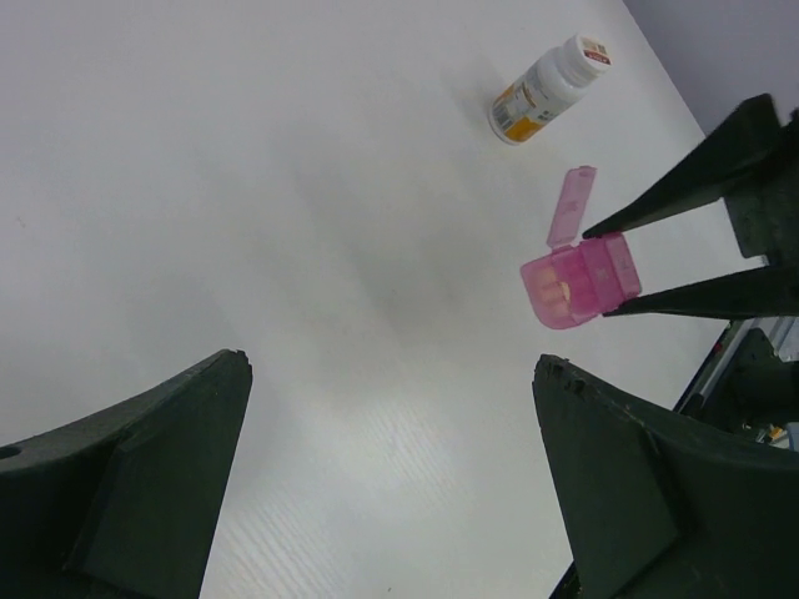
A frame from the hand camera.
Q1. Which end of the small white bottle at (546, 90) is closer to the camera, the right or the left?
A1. The right end.

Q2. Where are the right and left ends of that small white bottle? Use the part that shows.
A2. (600, 41) and (497, 135)

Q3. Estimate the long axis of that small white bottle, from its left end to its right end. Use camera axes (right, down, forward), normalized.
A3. (0.50, -0.33, -0.80)

